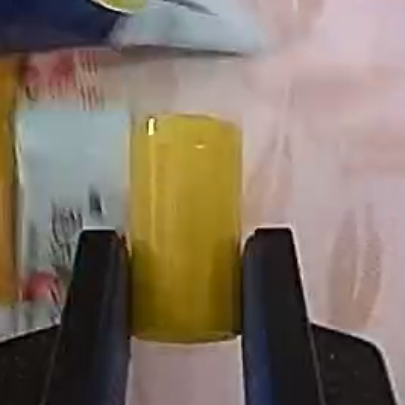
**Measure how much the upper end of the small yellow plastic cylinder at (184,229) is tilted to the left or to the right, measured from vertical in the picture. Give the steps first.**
Ends: upper (183,112); lower (185,345)
Result: 1° left

